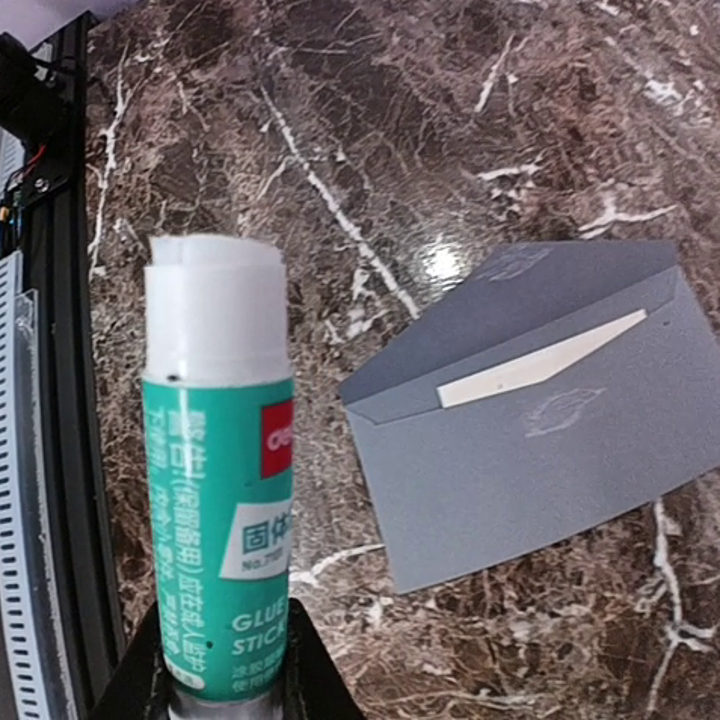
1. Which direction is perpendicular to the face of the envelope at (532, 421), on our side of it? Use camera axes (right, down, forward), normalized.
[-0.20, -0.25, -0.95]
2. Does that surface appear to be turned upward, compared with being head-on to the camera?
yes
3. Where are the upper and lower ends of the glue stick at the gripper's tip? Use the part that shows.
(214, 234) and (227, 718)
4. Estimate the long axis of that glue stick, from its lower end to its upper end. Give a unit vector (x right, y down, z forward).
[0.01, -0.99, -0.13]
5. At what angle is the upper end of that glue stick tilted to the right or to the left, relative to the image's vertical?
2° left
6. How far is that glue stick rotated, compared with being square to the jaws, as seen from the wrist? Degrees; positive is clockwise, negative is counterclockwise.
-1
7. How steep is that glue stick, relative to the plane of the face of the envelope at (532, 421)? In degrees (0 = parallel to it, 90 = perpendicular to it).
22°
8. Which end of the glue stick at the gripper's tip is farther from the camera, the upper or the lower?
lower
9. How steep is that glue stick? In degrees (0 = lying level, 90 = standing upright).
22°
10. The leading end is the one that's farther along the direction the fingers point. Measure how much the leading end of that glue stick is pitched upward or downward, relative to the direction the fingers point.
72° up
